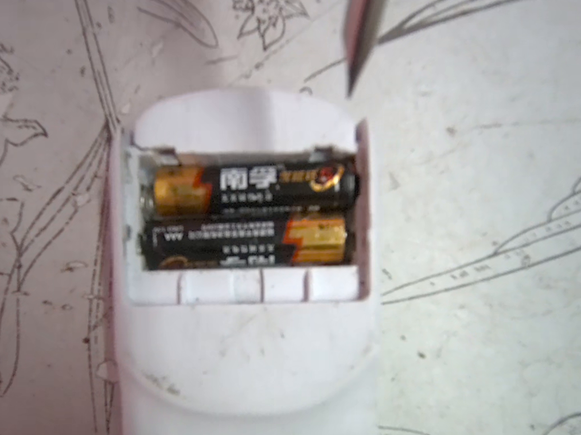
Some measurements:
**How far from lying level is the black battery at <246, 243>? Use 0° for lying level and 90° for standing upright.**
3°

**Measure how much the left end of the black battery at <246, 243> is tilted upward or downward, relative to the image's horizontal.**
3° down

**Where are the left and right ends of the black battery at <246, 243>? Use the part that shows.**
<142, 248> and <349, 239>

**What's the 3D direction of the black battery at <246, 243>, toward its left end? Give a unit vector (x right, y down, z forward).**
[-0.99, 0.03, -0.13]

